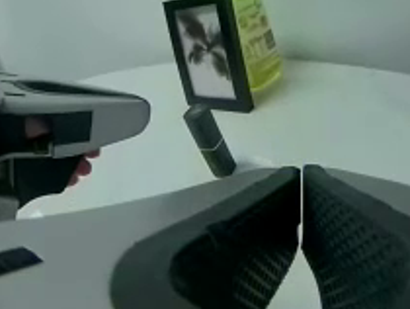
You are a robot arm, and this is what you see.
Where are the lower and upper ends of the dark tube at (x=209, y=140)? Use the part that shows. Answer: (x=228, y=175) and (x=192, y=105)
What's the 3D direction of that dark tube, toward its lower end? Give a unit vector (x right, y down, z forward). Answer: (0.41, 0.74, 0.53)
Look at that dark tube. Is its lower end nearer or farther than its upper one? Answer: Farther
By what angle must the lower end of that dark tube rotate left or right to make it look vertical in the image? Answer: Turn it left by 27°
